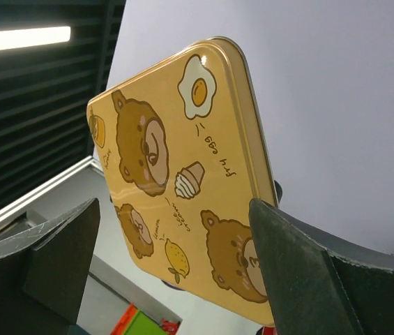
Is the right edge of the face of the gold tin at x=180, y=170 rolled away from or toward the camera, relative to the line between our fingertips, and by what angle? Toward by 45 degrees.
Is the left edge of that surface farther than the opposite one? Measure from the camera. Yes.
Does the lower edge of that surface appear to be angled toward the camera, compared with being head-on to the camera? No.
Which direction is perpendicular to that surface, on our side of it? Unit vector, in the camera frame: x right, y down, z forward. x=-0.66, y=0.30, z=-0.68
